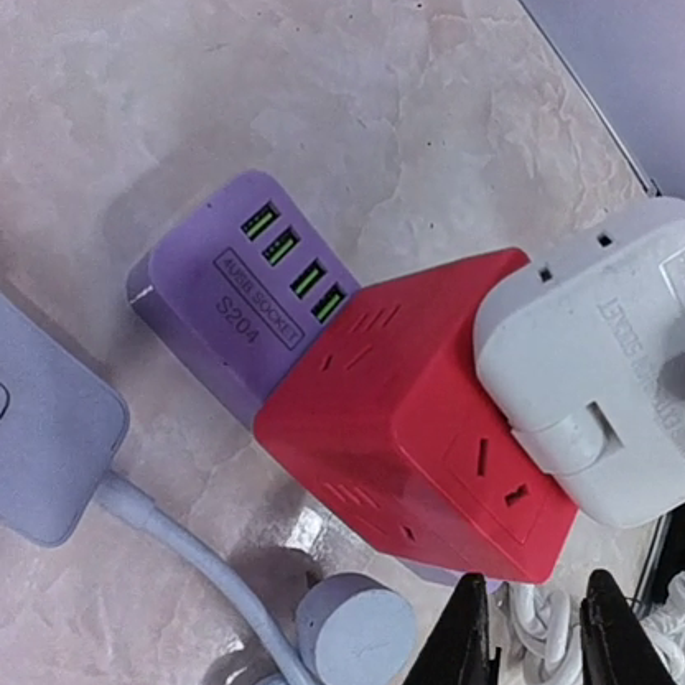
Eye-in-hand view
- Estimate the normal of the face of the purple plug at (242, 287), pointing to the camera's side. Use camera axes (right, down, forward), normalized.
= x=0.49, y=-0.11, z=-0.86
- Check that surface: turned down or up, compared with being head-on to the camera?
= Up.
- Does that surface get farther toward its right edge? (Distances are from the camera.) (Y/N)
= Y
